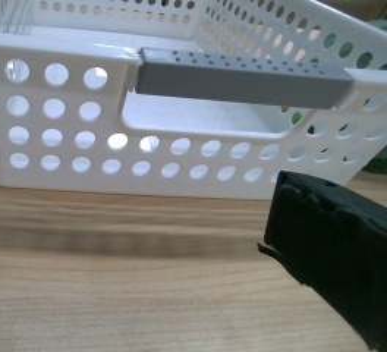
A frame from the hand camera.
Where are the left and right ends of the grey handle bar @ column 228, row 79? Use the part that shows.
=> column 132, row 69 and column 348, row 91
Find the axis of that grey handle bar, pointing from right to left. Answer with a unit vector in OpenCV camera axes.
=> [-0.90, -0.07, -0.42]
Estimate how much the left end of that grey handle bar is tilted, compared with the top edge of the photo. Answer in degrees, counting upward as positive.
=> 6
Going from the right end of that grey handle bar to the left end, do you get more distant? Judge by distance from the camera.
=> no
